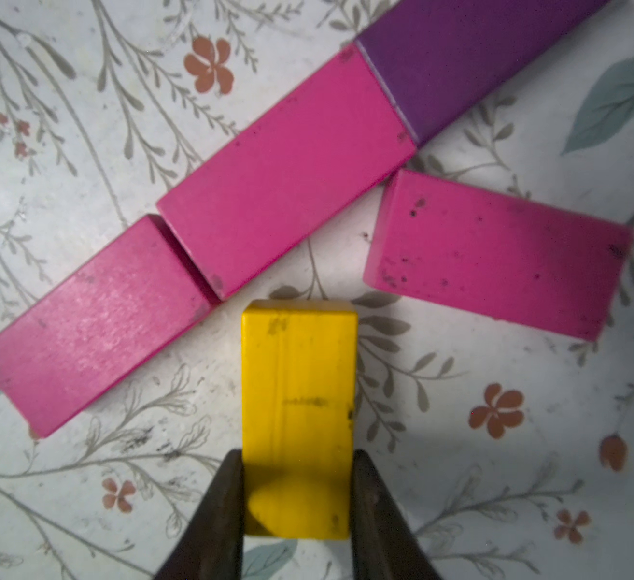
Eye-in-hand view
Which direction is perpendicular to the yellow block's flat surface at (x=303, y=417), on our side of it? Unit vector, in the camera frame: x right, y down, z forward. (0.05, 0.10, -0.99)
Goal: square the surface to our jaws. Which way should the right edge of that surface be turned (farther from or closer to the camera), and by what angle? 0 degrees
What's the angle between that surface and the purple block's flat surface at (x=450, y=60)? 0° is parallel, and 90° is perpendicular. 2 degrees
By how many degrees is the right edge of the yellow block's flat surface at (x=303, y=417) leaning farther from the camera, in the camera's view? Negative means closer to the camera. 0
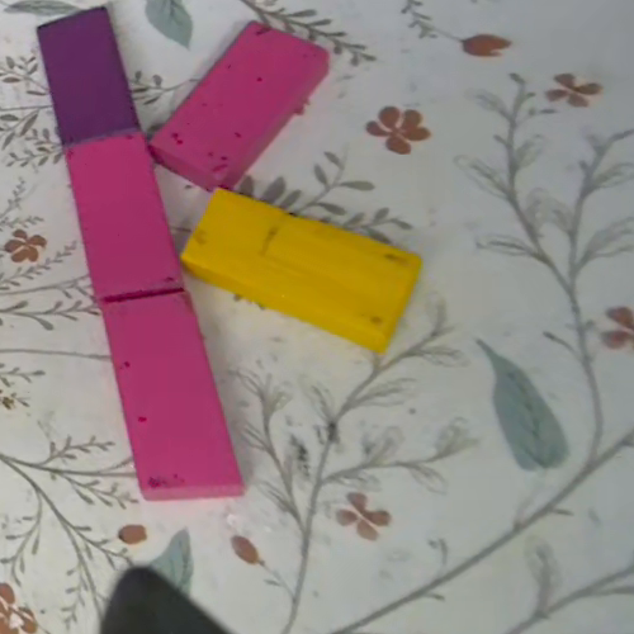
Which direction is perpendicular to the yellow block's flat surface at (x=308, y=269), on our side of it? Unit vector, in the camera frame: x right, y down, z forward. (0.01, -0.33, -0.94)
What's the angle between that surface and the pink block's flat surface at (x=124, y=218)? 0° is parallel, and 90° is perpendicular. 2 degrees
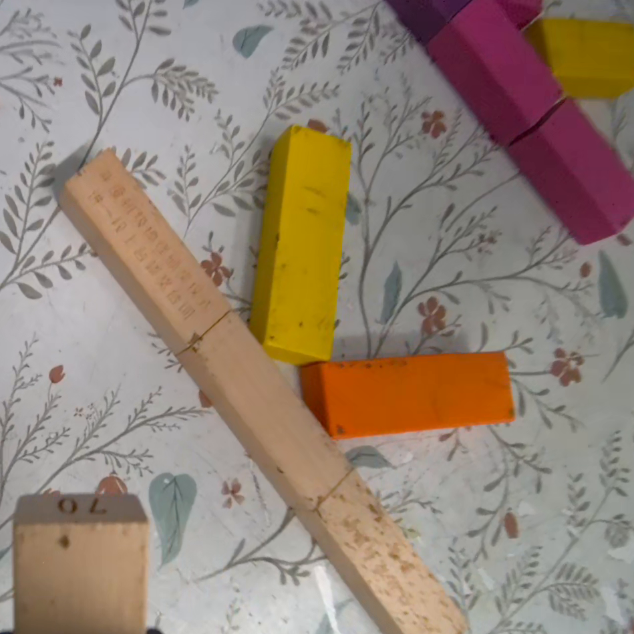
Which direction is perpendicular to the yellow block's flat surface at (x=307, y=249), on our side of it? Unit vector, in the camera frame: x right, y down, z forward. (0.61, -0.24, -0.75)
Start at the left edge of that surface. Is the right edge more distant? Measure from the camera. yes
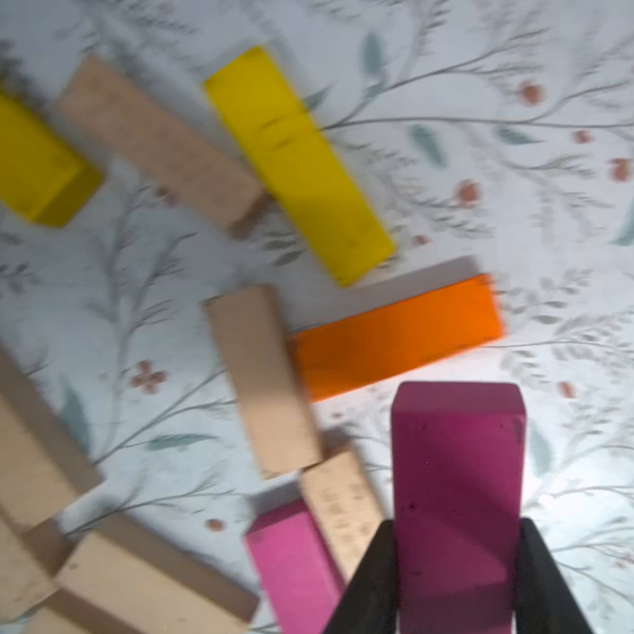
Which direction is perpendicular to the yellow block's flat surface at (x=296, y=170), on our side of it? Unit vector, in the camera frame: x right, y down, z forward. (-0.21, 0.04, -0.98)
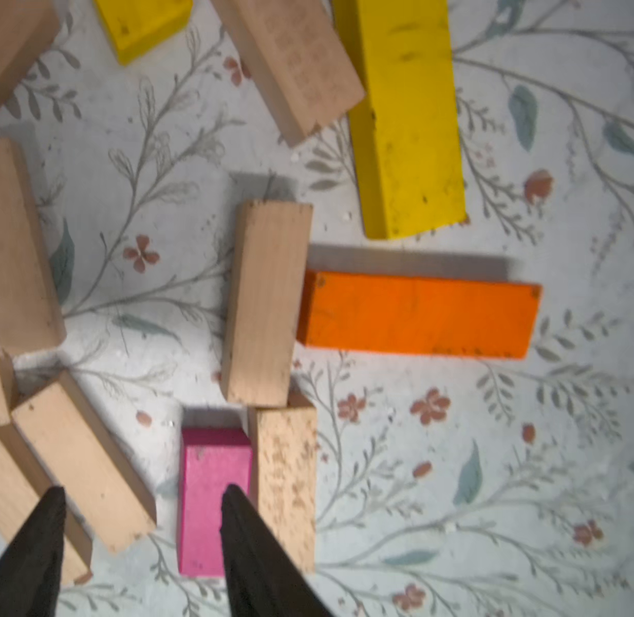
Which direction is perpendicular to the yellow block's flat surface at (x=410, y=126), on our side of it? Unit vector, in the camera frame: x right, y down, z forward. (0.44, 0.20, -0.87)
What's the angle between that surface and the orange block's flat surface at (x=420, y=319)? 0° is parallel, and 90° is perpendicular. 1 degree
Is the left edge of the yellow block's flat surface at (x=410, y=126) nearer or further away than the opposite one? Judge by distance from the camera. nearer
